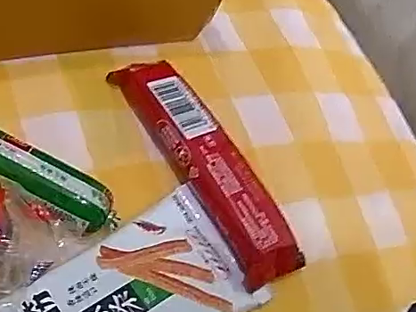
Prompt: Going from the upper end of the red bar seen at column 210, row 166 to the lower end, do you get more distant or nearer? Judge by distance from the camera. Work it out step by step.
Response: Ends: lower column 285, row 279; upper column 130, row 57
Axis, upper to lower (right, down, forward): (0.55, 0.77, -0.31)
Result: nearer

